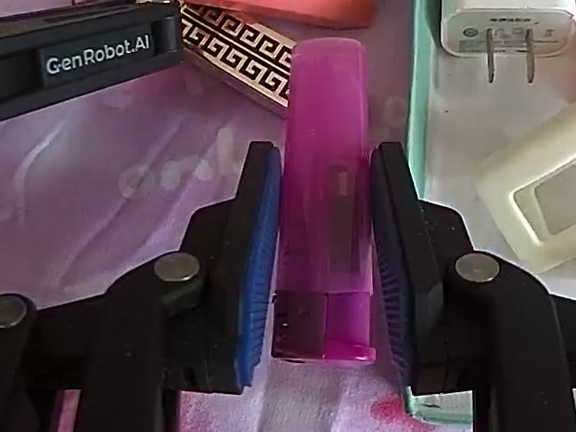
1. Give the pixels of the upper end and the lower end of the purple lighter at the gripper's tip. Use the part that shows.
(330, 38) and (320, 362)
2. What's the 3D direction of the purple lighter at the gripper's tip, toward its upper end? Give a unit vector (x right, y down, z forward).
[0.06, -0.96, 0.26]
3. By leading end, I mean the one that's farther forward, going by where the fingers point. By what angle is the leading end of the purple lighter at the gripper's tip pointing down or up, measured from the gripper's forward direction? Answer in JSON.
{"direction": "up", "degrees": 39}
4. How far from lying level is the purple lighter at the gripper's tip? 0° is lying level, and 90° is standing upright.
0 degrees
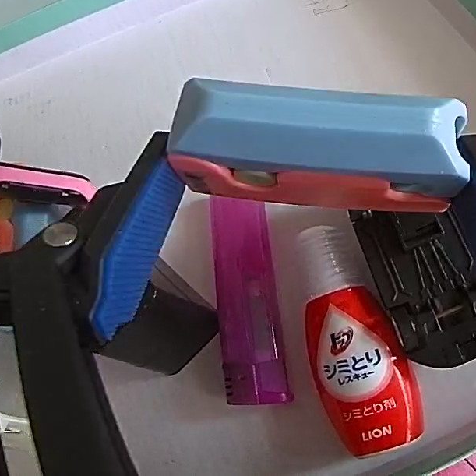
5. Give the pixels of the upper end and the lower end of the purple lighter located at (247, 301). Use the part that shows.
(235, 195) and (262, 405)
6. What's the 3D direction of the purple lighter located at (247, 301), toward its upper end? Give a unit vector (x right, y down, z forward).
[-0.08, -0.93, 0.35]
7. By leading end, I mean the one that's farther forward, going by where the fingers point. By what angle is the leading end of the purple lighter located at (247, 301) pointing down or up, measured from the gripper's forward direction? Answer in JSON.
{"direction": "up", "degrees": 28}
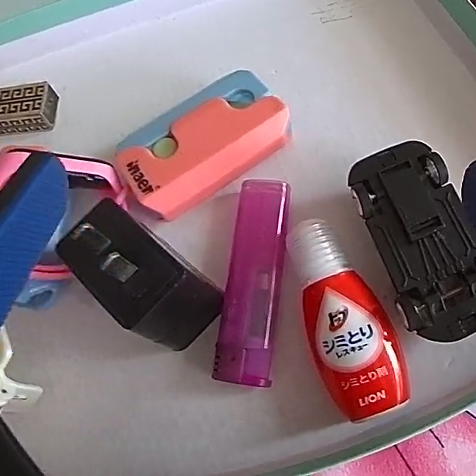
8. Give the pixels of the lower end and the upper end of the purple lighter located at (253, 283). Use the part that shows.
(237, 385) and (269, 179)
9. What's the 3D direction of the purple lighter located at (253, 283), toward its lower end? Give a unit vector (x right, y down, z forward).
[-0.16, 0.94, -0.29]
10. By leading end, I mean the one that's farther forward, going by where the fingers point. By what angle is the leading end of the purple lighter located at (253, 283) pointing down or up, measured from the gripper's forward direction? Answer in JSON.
{"direction": "up", "degrees": 31}
